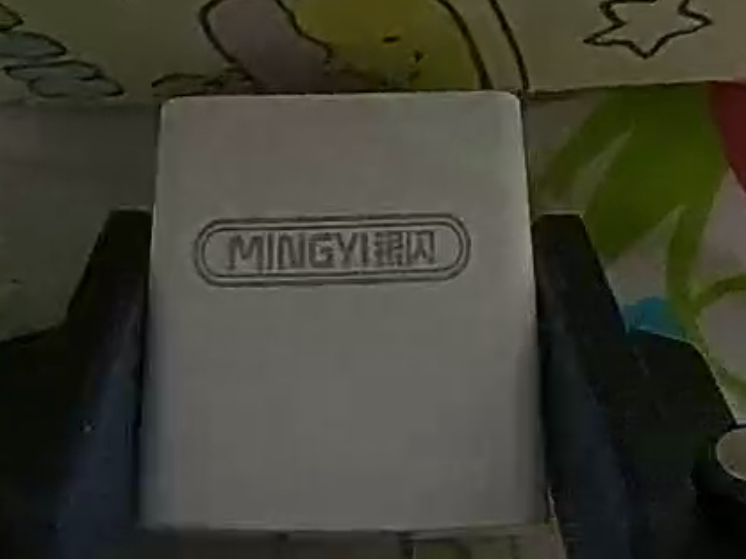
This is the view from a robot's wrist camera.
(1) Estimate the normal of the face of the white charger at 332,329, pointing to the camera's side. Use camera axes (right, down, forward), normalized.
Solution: (-0.01, -0.26, -0.97)
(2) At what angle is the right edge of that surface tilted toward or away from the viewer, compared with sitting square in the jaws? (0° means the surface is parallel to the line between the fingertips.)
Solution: 2 degrees toward
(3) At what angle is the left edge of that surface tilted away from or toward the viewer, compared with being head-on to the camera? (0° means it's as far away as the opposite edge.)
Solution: 2 degrees away
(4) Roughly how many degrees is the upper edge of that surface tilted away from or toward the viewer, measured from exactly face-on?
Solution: 12 degrees away
